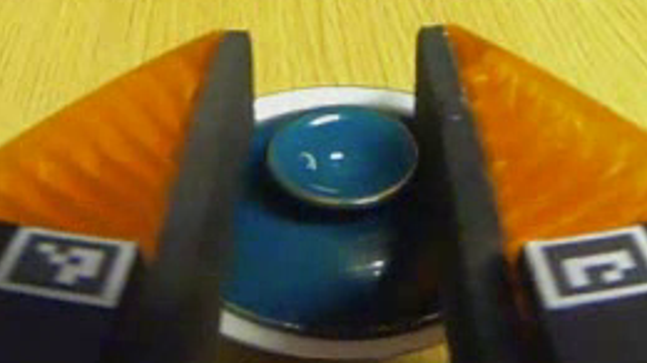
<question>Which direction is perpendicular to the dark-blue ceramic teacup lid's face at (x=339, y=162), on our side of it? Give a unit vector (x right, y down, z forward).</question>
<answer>x=0.06, y=-0.51, z=-0.86</answer>
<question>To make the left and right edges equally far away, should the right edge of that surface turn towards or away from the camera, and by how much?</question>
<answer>turn it towards the camera by 5 degrees</answer>
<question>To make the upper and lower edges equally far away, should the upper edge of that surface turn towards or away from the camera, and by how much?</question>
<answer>turn it towards the camera by 32 degrees</answer>
